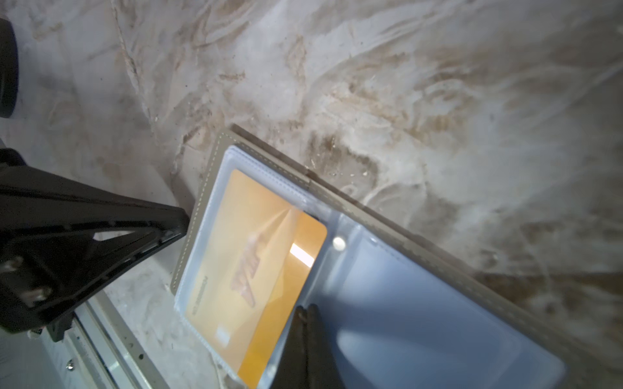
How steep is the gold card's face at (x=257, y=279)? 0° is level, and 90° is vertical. 3 degrees.
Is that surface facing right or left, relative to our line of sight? Left.
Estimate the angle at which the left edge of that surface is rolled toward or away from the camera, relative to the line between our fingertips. Away from the camera by 27 degrees.
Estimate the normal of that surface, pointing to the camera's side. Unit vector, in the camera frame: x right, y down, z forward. (-0.42, 0.00, -0.91)
